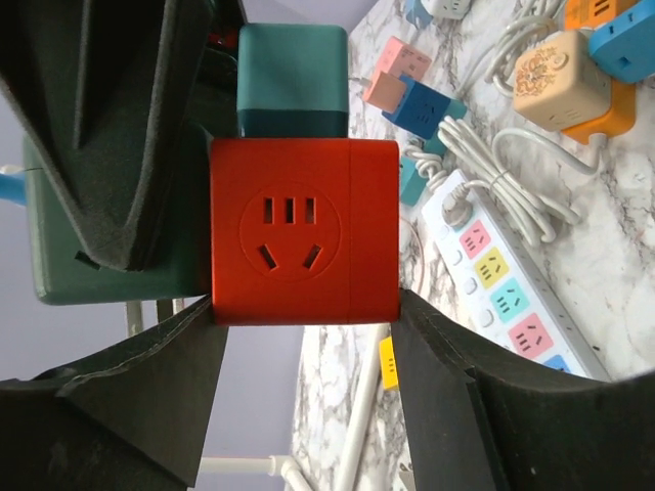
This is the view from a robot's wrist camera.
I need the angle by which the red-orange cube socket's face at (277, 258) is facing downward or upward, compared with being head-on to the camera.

Downward by 2 degrees

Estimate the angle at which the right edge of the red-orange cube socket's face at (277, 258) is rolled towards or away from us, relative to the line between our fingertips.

Away from us by 4 degrees

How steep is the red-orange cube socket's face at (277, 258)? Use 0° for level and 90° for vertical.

68 degrees

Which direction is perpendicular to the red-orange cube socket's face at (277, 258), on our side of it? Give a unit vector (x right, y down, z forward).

[0.06, 0.00, -1.00]

